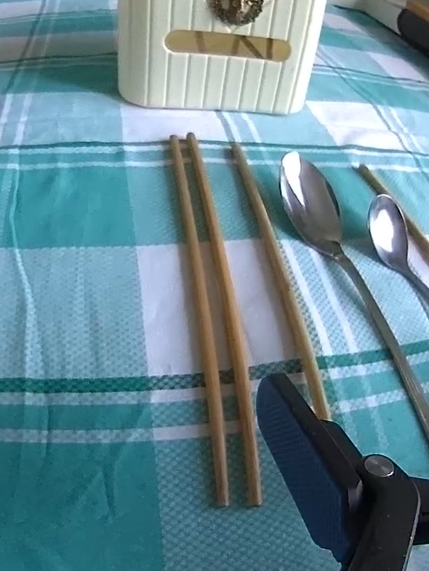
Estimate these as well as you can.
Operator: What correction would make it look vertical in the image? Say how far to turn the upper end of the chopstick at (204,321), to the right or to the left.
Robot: turn it right by 8°
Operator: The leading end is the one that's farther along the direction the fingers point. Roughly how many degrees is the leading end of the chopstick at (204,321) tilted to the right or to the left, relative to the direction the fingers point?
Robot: right by 1°
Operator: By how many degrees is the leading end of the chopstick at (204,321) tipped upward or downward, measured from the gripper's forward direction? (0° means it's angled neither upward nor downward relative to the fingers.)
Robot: up by 34°
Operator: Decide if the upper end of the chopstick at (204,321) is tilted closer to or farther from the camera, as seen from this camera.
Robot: farther
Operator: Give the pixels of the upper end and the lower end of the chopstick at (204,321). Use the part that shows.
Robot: (173,136) and (224,507)
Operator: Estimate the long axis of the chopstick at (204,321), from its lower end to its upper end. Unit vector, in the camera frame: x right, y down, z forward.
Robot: [-0.14, -0.79, 0.60]
